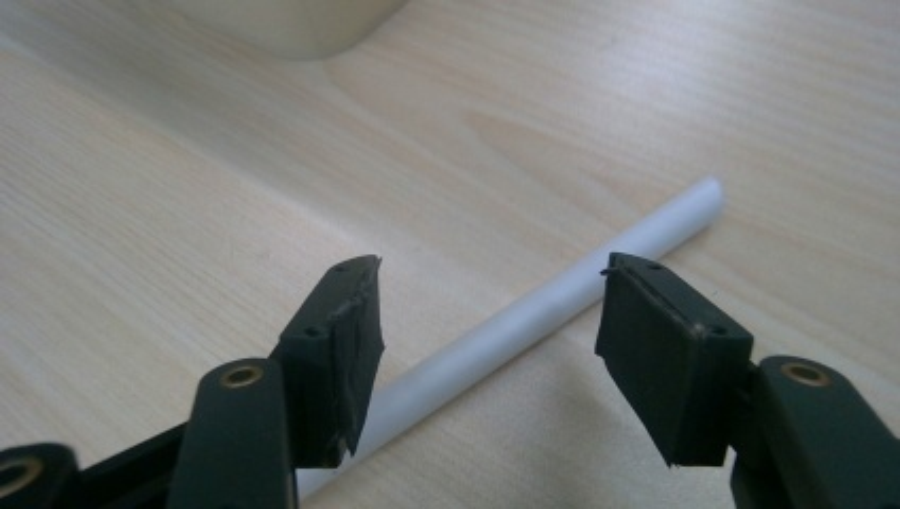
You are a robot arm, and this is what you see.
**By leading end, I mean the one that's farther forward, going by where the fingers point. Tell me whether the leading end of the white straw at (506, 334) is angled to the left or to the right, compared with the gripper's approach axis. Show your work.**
Ends: right (720, 186); left (292, 481)
Axis, left to right (right, down, forward): [0.83, -0.51, 0.25]
Fingers: [-0.01, -0.31, 0.95]
Result: right

